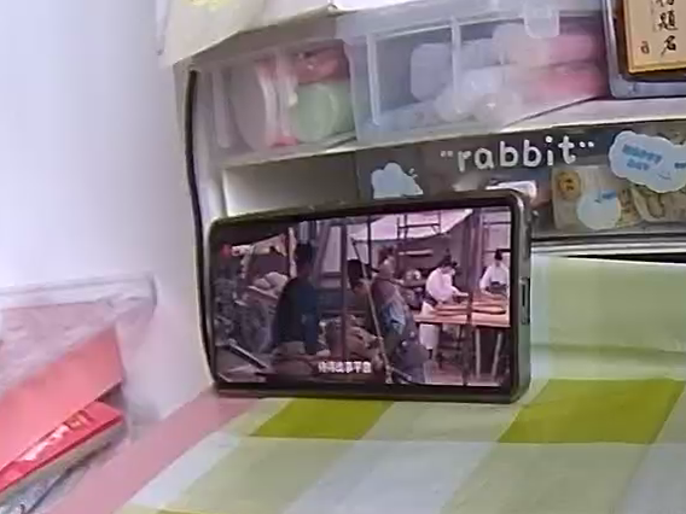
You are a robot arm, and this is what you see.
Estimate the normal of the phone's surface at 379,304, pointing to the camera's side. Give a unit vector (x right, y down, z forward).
x=-0.61, y=0.02, z=-0.79

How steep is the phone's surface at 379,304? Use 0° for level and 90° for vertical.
76 degrees.

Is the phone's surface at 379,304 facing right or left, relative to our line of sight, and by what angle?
Left by 35 degrees.

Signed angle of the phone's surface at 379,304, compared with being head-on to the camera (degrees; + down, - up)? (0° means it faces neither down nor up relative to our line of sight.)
5

